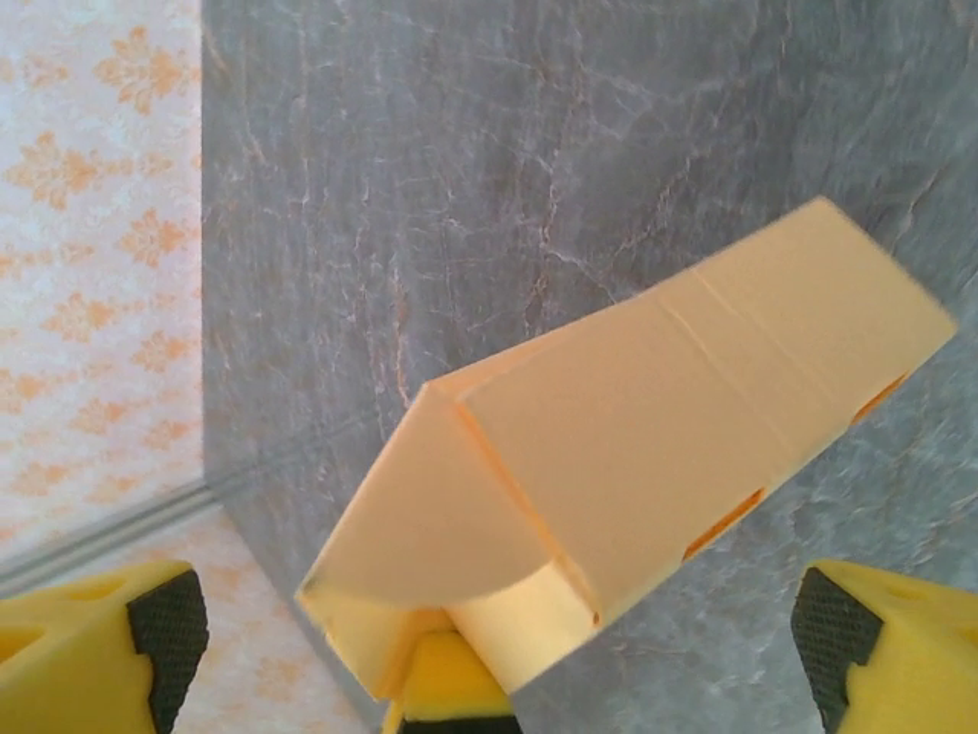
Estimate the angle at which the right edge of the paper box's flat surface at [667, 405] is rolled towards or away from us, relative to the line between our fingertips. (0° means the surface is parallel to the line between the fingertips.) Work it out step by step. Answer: Normal (right, down, forward): x=0.23, y=-0.42, z=-0.88
Line between the fingertips: x=1.00, y=0.00, z=-0.01
Result: 14 deg away
